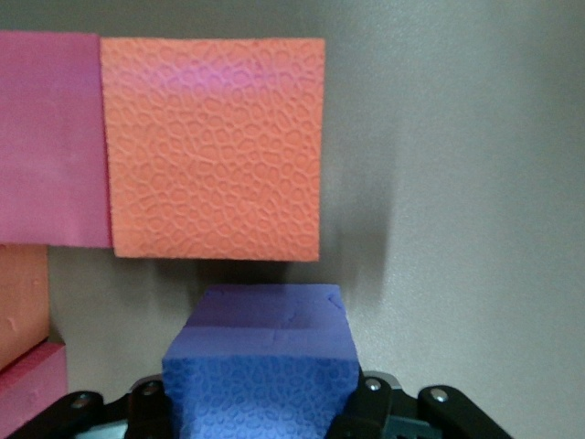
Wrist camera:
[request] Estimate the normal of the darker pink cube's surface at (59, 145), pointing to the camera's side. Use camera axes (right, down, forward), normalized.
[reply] x=-0.03, y=0.16, z=-0.99
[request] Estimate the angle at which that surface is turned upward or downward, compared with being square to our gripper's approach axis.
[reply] 3 degrees downward.
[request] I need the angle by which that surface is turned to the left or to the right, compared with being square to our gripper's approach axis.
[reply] 2 degrees to the left.
